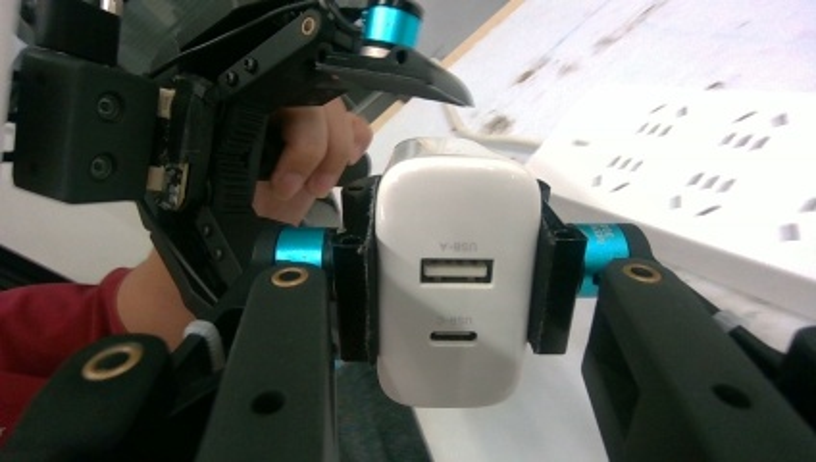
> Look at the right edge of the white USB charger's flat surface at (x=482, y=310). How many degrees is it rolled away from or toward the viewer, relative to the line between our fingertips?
2° toward the viewer.
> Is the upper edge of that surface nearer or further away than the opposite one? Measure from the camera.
Nearer.
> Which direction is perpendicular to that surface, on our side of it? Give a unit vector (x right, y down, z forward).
[-0.02, 0.27, -0.96]
